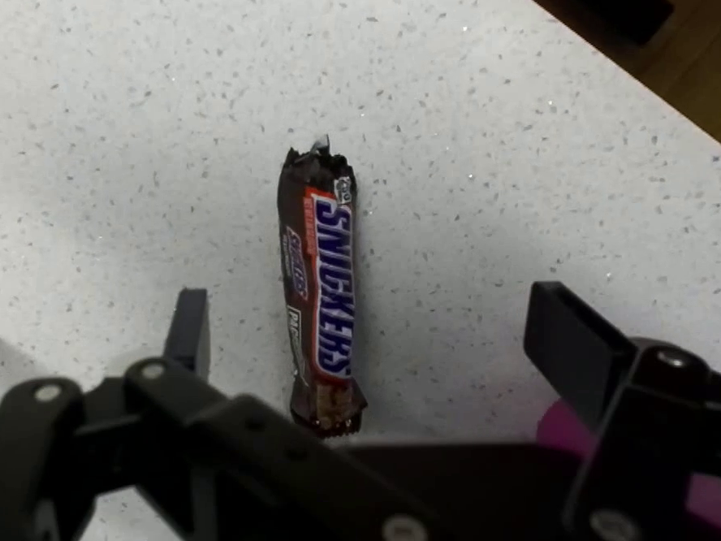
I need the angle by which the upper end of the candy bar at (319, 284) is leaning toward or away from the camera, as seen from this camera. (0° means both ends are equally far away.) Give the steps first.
Ends: upper (314, 136); lower (325, 438)
Axis, lower to upper (right, down, forward): (-0.01, -0.95, -0.30)
Result: Toward the camera by 20°
